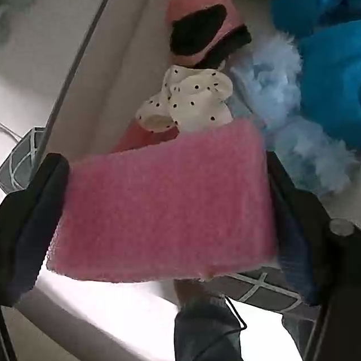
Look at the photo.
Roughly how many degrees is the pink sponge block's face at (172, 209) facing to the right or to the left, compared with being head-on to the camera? 21° left.
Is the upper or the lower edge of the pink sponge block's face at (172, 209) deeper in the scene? Upper.
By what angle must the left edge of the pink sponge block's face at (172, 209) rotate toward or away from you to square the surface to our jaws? Turn it 23° toward me.
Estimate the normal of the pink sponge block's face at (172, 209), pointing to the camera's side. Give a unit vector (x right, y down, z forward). x=-0.33, y=-0.37, z=-0.87
